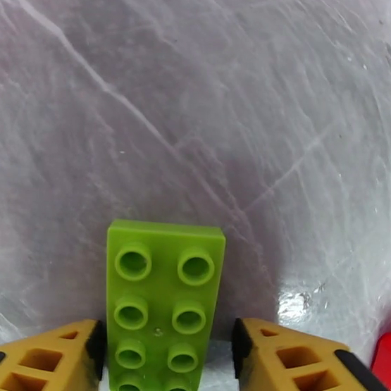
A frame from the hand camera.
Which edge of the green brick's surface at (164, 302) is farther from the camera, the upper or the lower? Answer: The lower edge
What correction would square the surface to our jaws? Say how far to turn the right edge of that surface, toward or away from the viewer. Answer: Turn it away from the viewer by 1 degree
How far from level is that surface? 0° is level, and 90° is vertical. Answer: 2 degrees
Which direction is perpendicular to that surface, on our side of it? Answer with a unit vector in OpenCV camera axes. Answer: [0.07, 0.15, -0.99]
